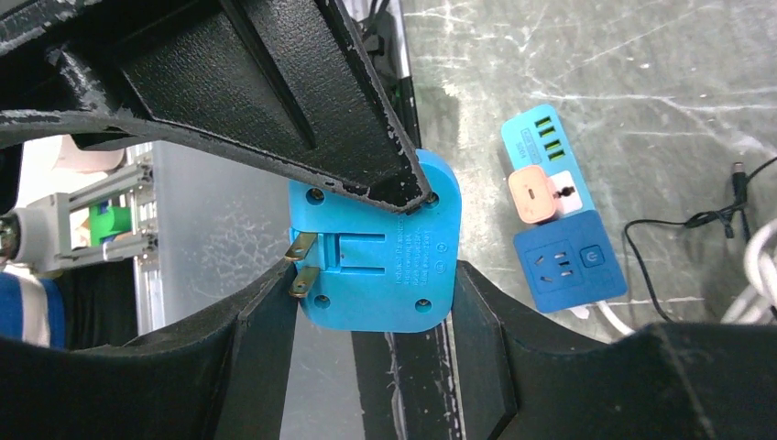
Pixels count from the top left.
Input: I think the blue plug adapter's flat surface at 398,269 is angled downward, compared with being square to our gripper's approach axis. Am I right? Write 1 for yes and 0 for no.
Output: 0
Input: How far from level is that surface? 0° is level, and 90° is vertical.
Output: 37 deg
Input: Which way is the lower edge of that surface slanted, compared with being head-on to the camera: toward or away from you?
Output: away
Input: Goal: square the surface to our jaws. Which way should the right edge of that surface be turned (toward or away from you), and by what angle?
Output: turn it 1 deg away from me
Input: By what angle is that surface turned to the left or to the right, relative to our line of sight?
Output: 1 deg left
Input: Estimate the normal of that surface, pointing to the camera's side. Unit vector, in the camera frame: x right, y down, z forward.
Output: [-0.04, 0.41, -0.91]
